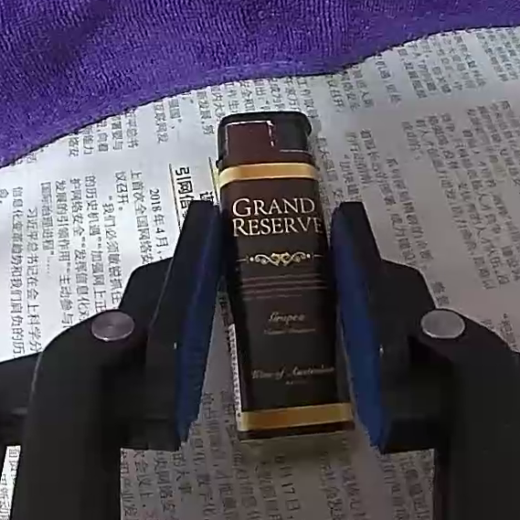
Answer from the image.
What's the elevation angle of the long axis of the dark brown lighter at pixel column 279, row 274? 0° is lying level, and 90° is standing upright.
7°.
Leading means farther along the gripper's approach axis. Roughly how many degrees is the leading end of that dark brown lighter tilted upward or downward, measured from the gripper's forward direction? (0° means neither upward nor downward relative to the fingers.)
42° upward.
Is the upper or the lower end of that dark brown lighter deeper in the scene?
The upper end.
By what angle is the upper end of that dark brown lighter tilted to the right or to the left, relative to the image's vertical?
6° to the left.
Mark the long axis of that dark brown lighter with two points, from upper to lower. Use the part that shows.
column 262, row 111 and column 297, row 435
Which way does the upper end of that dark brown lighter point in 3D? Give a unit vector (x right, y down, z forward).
x=-0.09, y=-0.97, z=0.24
